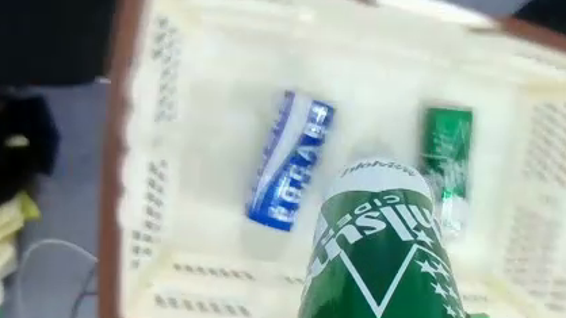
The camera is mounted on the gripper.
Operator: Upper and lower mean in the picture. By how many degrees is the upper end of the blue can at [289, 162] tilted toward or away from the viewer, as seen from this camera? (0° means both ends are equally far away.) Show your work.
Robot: Ends: upper [312, 97]; lower [267, 227]
Axis, lower to upper (right, down, forward): (0.33, -0.94, -0.05)
Result: 3° toward the viewer
